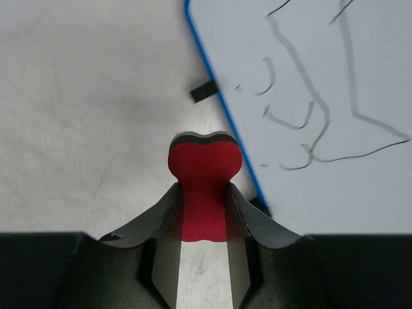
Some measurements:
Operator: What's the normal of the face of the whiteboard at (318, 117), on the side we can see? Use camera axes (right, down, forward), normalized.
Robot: (0.18, 0.21, -0.96)
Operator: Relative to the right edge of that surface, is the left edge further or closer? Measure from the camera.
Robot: Closer
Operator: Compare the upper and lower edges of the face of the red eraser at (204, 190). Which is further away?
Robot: The lower edge
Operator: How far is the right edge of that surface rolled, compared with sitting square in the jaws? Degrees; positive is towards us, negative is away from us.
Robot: -3
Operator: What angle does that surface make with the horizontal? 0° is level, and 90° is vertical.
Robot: 17 deg
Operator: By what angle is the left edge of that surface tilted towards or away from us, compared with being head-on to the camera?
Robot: Towards us by 3 deg
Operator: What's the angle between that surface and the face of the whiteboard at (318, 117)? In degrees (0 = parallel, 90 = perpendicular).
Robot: 18 deg
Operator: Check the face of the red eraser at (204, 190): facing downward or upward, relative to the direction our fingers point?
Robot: Upward
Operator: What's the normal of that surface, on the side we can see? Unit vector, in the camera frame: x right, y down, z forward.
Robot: (0.04, 0.48, -0.88)
